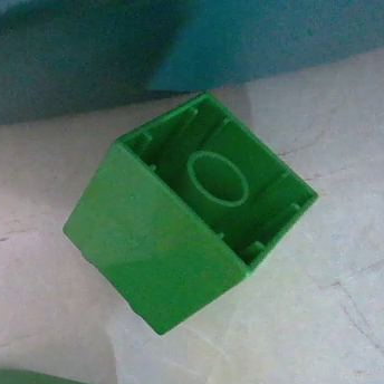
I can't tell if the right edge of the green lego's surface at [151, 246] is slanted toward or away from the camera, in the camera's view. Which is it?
Toward
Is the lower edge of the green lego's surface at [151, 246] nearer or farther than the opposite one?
Farther
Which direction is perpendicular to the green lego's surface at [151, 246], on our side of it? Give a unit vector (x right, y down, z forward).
(-0.48, 0.30, -0.82)
